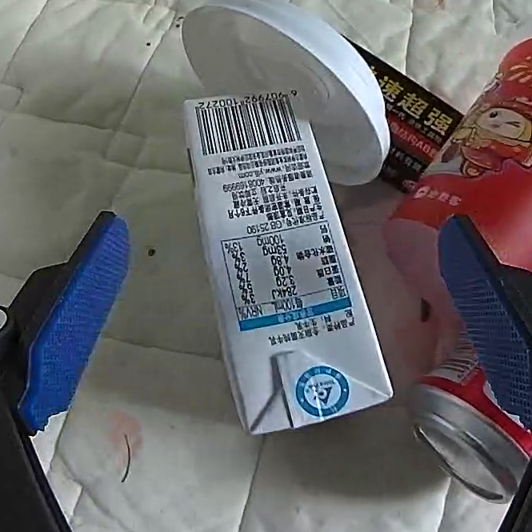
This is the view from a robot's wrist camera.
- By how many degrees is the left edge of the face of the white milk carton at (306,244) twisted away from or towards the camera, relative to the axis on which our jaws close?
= towards by 4 deg
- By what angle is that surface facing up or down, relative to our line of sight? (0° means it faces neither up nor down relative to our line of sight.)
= up by 17 deg
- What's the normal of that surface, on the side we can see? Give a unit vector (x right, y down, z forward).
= x=0.05, y=-0.25, z=-0.97
